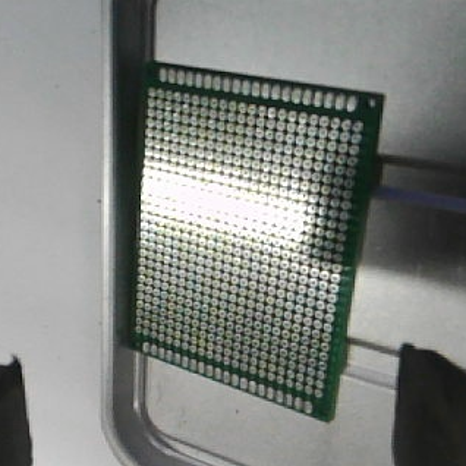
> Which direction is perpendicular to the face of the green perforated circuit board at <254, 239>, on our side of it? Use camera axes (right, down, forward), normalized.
x=-0.46, y=0.26, z=-0.85
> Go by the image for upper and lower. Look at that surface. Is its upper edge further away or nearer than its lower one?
Nearer
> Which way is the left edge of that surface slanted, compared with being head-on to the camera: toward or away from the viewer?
Away from the viewer
